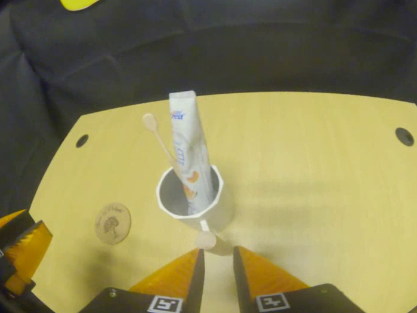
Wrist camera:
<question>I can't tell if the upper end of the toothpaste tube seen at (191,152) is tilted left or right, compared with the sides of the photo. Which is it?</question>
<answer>Left</answer>
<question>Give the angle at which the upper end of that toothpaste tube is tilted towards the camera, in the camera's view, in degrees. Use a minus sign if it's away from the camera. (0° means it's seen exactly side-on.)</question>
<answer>25</answer>
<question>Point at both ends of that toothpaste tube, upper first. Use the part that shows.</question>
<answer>(181,91) and (203,212)</answer>
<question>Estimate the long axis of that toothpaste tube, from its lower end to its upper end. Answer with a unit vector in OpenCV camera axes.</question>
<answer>[-0.12, -0.91, -0.40]</answer>
